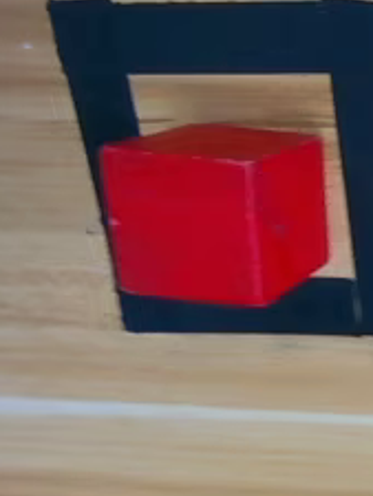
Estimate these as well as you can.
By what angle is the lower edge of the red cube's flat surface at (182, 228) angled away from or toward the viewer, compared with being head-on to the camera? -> Away from the viewer by 19°.
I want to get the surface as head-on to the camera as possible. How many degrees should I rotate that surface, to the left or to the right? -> Turn it to the right by 36°.
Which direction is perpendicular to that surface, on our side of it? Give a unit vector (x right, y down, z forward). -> [-0.56, 0.29, -0.78]
